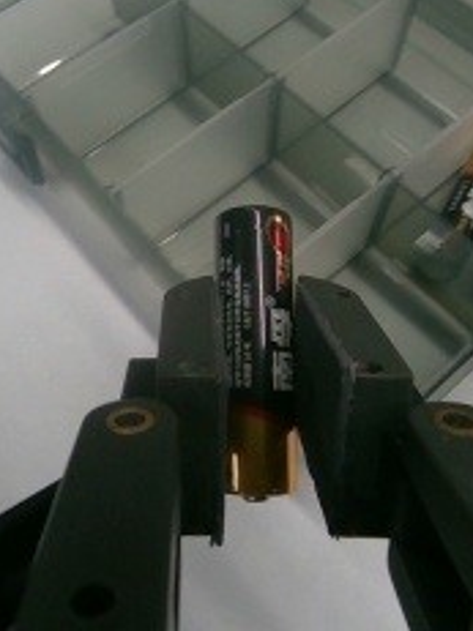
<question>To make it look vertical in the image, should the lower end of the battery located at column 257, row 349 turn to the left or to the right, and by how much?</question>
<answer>turn it 3 degrees left</answer>
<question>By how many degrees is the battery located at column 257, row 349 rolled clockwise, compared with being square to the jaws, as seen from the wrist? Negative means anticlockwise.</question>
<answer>-2</answer>
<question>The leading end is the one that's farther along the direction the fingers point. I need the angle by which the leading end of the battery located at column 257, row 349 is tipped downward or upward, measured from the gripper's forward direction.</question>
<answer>56 degrees up</answer>
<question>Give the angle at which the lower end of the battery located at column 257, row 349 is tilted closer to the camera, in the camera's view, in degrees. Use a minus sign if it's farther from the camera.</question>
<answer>12</answer>
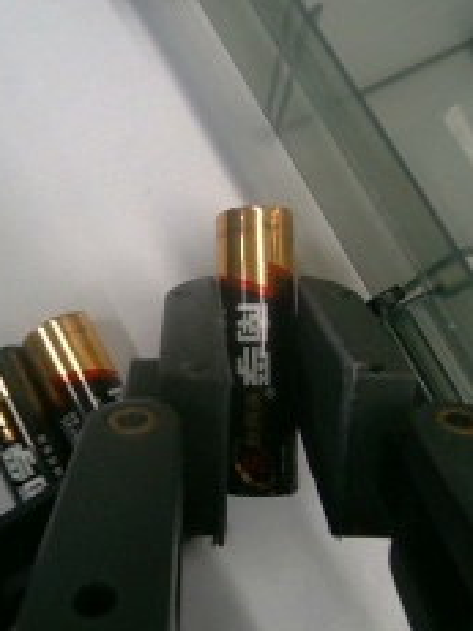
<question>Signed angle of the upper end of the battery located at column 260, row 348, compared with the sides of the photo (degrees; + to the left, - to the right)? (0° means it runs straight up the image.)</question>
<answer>3</answer>
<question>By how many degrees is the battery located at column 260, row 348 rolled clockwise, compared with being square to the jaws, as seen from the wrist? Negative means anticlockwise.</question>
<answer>-3</answer>
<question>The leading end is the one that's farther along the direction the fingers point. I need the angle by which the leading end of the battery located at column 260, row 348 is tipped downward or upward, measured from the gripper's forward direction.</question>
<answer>73 degrees up</answer>
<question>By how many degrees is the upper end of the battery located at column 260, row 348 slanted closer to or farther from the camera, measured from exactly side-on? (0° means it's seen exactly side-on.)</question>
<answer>5 degrees closer</answer>
